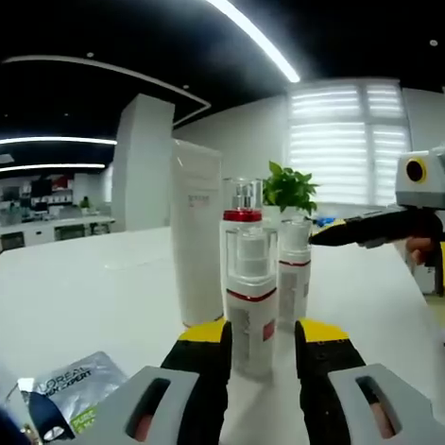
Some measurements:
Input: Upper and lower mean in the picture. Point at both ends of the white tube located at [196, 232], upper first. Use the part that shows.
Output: [198, 139] and [204, 325]
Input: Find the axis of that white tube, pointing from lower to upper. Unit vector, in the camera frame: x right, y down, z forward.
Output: x=-0.01, y=-1.00, z=-0.07
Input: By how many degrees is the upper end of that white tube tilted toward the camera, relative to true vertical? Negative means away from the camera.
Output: -2
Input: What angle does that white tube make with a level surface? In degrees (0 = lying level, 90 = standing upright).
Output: 88°
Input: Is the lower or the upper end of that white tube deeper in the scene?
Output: the lower end
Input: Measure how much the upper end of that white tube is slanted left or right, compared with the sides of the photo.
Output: 2° left
